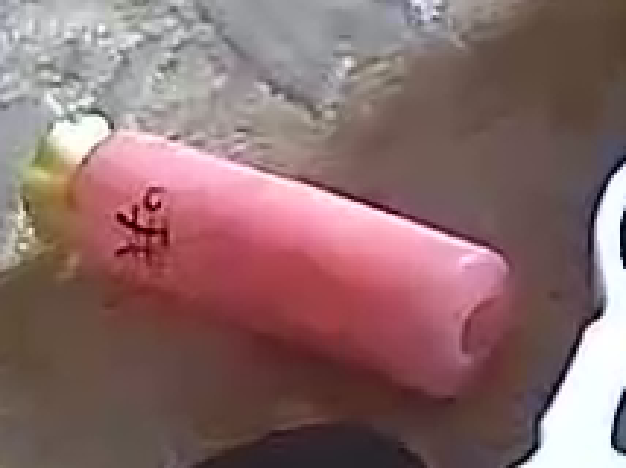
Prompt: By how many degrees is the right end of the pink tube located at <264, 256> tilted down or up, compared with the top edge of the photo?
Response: down by 19°

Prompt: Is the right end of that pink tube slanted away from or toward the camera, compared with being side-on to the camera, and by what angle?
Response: toward by 33°

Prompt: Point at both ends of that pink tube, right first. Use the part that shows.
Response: <506, 340> and <22, 171>

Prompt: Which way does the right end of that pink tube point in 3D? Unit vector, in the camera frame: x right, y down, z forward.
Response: (0.81, 0.27, -0.53)

